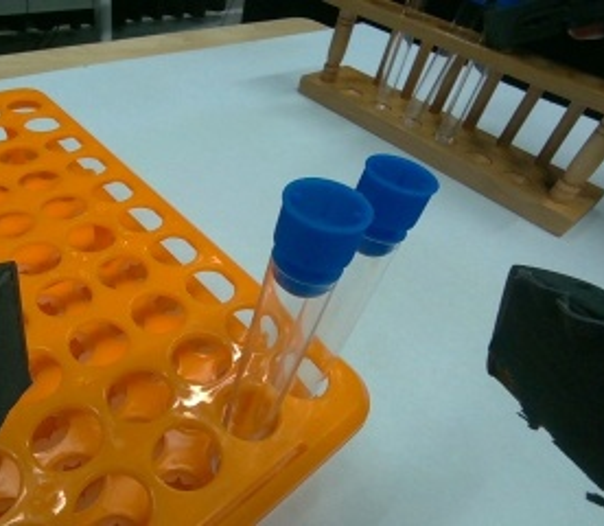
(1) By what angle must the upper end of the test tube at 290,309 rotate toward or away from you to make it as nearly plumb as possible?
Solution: turn it away from me by 2°
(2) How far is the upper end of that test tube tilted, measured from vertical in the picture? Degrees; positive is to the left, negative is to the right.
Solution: -21
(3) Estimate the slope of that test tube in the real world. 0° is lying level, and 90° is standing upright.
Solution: 88°
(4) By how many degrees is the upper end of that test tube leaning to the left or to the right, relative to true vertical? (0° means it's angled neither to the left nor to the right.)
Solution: 0°
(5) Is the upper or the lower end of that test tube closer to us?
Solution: upper
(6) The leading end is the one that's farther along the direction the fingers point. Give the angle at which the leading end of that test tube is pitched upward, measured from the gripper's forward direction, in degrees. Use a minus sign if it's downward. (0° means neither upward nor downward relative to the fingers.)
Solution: -63
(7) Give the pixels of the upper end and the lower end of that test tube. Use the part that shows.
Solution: 337,183 and 241,438
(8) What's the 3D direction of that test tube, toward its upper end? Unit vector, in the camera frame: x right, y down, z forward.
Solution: x=0.25, y=-0.70, z=-0.67
